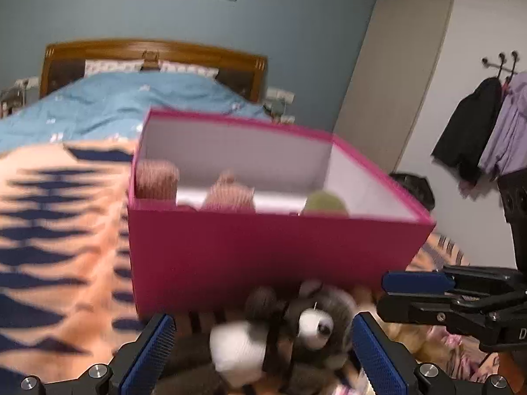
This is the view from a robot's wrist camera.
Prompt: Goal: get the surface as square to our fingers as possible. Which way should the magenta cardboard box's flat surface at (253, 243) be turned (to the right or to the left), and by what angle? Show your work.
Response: Normal (right, down, forward): [0.30, 0.53, -0.79]
Fingers: [-0.01, -0.09, 1.00]
Result: turn it left by 19°

